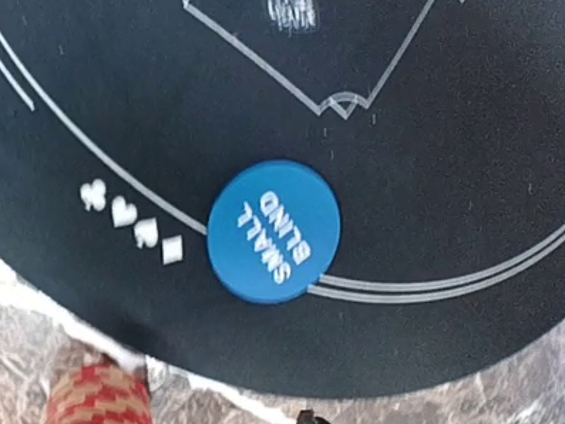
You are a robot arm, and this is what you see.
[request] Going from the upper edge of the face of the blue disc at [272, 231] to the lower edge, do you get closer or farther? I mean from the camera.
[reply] Farther
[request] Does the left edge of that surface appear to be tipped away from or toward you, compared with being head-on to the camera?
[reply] Toward
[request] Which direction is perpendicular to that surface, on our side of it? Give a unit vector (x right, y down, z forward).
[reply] [0.30, 0.19, -0.93]
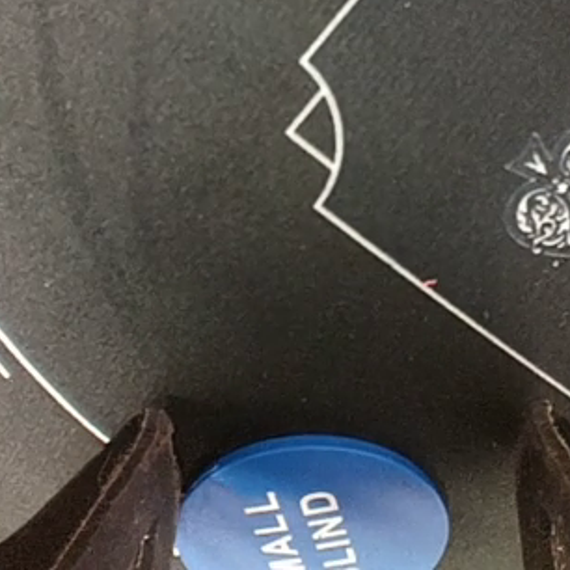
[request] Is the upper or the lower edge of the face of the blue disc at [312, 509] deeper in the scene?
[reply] The lower edge
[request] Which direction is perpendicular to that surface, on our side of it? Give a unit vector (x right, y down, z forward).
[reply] [-0.02, 0.38, -0.93]
